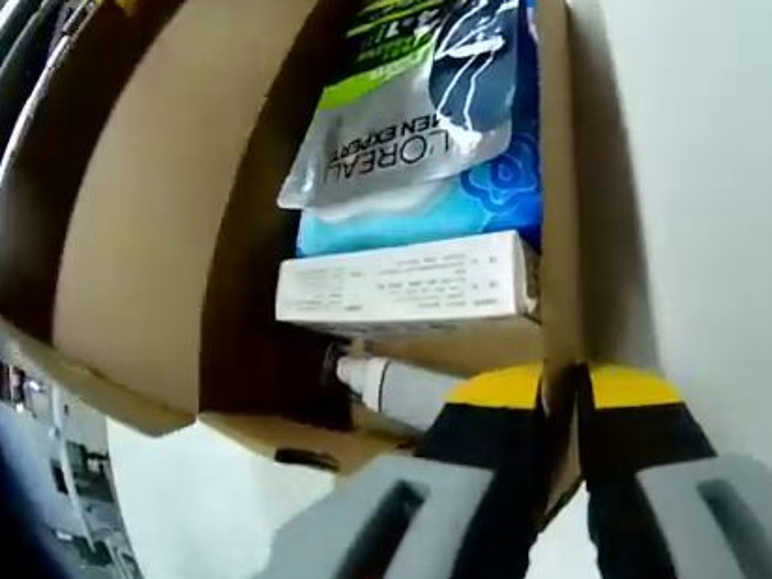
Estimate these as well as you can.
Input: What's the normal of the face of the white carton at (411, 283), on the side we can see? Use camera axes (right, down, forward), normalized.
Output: (-0.59, -0.31, -0.75)
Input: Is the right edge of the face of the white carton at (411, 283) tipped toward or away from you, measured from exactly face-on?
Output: Toward
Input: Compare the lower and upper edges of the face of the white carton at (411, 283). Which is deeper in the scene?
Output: Upper
